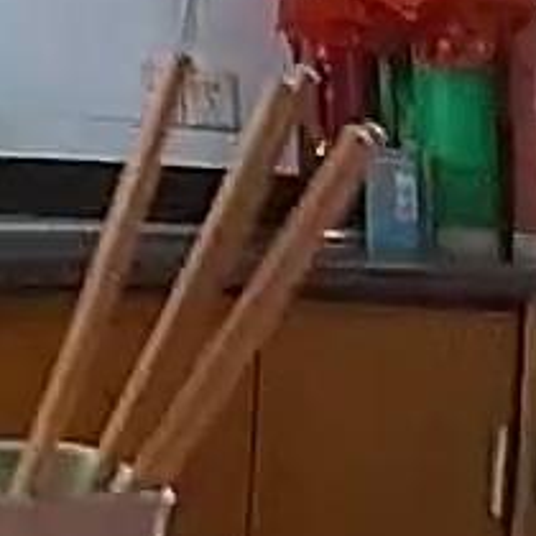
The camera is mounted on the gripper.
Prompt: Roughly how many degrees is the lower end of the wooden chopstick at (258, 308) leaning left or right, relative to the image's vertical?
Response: 32° left

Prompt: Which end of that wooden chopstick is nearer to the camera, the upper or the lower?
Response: Upper

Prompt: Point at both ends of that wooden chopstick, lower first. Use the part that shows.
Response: (142, 486) and (368, 128)

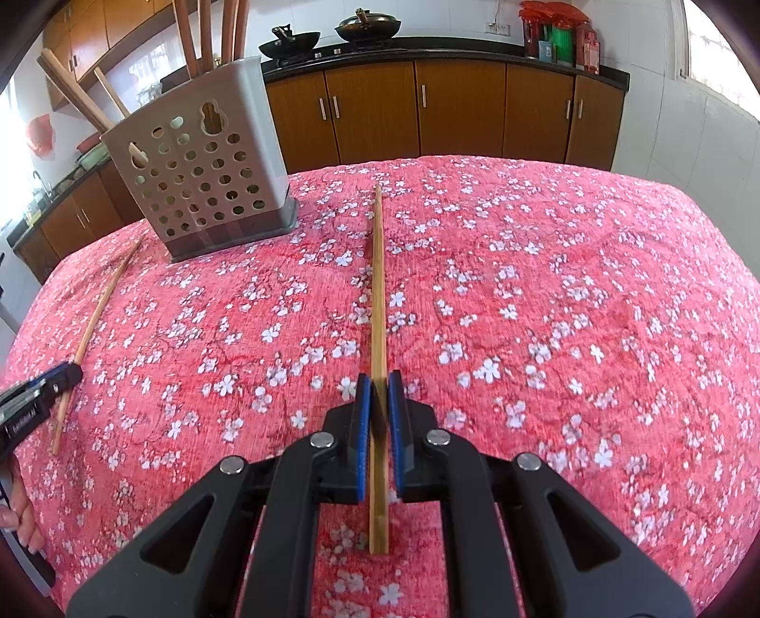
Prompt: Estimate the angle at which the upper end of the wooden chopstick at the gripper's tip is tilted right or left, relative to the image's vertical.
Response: 0°

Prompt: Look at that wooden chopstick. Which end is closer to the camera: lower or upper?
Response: Lower

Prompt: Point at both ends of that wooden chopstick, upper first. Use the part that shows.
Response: (378, 184) and (380, 553)

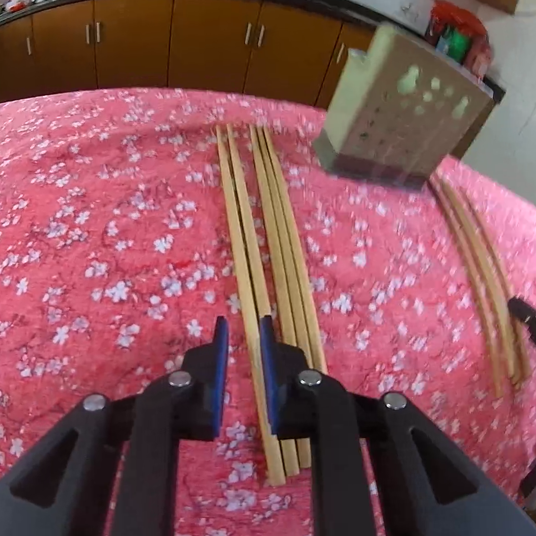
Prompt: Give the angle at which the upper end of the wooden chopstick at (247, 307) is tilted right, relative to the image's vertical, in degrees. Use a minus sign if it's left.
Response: -9

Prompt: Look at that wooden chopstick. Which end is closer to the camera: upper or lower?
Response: Lower

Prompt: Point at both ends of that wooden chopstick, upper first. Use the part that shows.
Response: (219, 125) and (276, 485)

